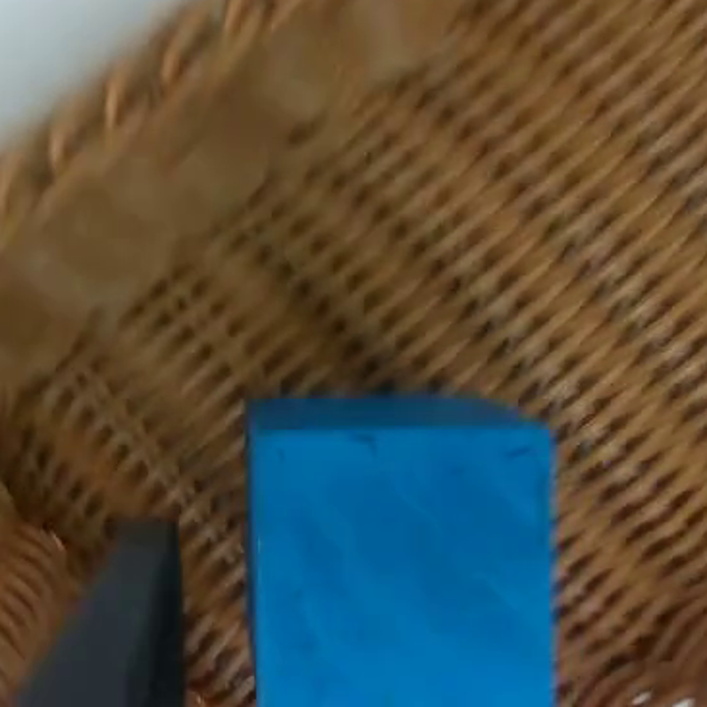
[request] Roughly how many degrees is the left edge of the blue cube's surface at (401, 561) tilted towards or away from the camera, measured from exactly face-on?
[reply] Towards the camera by 11°
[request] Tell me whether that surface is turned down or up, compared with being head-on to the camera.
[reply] Down
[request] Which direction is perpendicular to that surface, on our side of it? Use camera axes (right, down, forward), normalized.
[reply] [0.15, 0.09, -0.99]
